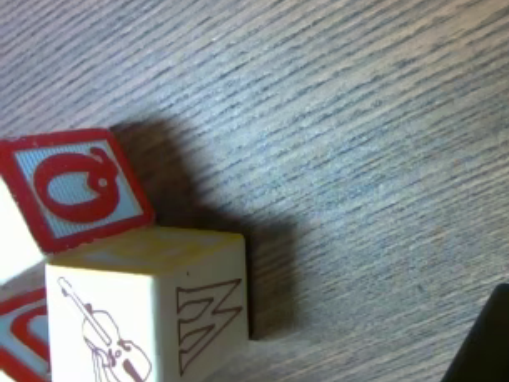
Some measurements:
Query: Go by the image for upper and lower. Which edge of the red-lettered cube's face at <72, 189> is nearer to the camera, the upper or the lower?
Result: lower
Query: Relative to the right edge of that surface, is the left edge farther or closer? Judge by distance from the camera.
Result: closer
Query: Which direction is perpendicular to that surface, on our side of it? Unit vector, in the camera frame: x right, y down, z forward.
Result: x=0.67, y=-0.40, z=-0.62
